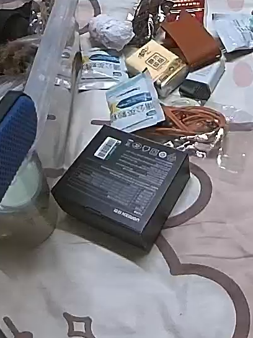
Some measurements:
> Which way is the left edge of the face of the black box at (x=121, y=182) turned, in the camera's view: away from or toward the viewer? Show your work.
Normal (right, down, forward): x=-0.18, y=-0.53, z=-0.83
Result: Away.
